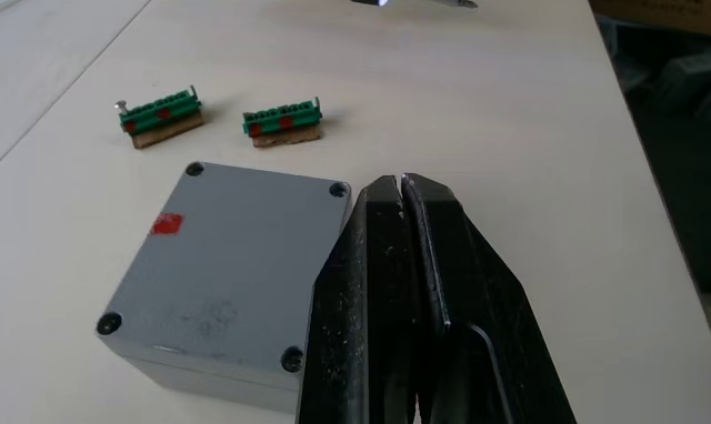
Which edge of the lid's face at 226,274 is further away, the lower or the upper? The upper edge.
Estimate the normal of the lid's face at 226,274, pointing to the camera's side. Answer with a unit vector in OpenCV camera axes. [-0.02, -0.58, -0.82]
